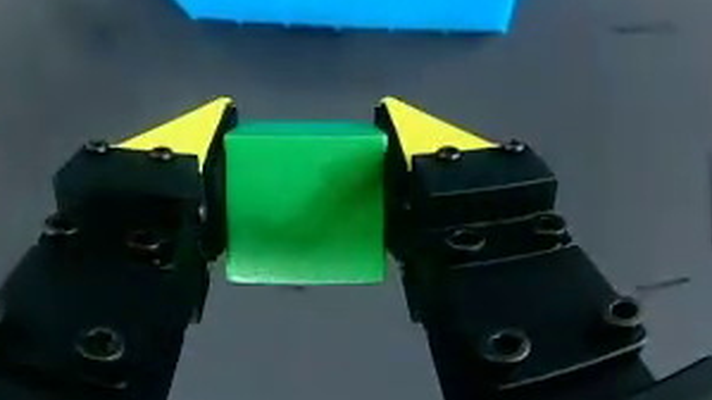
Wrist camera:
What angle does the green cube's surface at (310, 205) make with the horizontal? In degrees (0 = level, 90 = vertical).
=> 23 degrees
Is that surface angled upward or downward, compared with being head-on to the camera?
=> down
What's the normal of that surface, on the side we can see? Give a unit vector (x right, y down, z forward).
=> (0.11, 0.20, -0.97)
